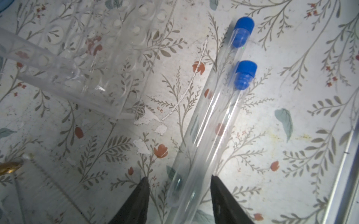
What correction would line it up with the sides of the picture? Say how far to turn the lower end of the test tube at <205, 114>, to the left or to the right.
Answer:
Turn it 24 degrees to the right
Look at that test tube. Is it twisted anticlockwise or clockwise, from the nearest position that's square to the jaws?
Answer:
Clockwise
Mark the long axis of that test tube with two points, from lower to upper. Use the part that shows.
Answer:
<166, 203> and <247, 17>
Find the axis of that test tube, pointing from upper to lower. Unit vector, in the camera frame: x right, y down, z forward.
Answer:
x=-0.43, y=0.90, z=-0.03
